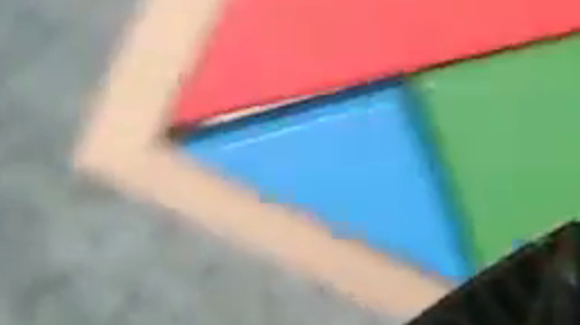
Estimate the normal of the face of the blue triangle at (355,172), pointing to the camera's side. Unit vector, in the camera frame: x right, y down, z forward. x=-0.27, y=0.45, z=-0.85
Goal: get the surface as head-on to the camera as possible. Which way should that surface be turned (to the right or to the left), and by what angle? Turn it to the right by 14°.
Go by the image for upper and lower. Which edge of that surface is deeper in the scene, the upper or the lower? The lower edge.
